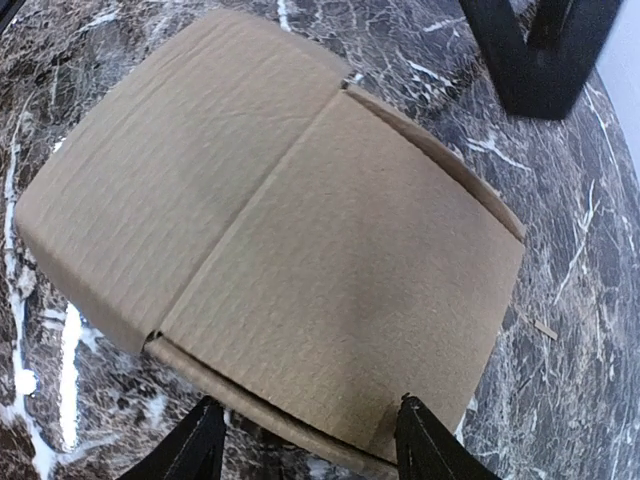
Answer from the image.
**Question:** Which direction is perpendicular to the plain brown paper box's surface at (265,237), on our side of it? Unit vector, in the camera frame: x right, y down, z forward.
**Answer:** [0.31, -0.22, -0.92]

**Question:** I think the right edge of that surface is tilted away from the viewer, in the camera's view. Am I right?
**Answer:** yes

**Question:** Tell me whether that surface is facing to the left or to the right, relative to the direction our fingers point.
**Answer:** to the right

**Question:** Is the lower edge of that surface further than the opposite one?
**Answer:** no

